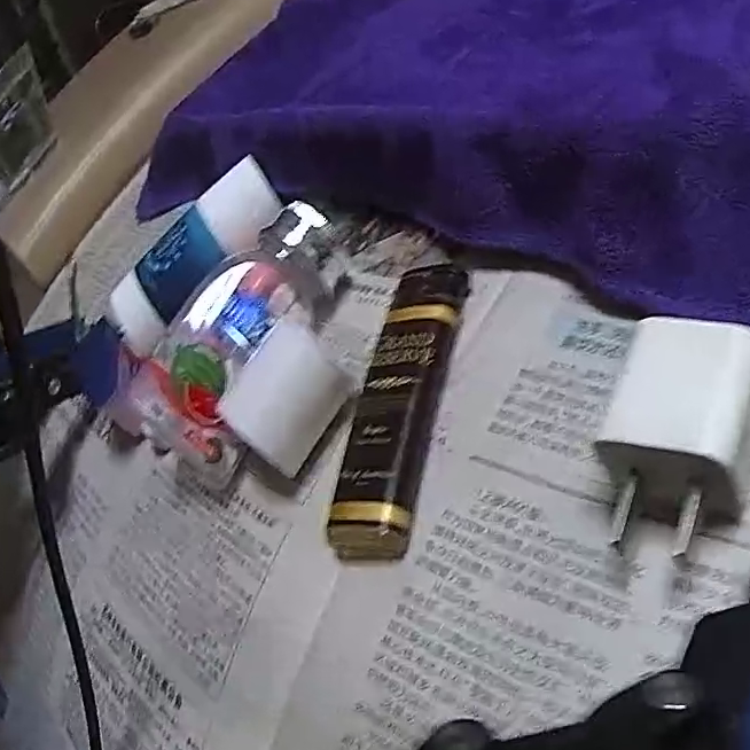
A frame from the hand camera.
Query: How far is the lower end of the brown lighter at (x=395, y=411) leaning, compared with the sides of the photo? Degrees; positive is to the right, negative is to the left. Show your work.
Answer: Ends: lower (x=365, y=567); upper (x=439, y=258)
Result: -14
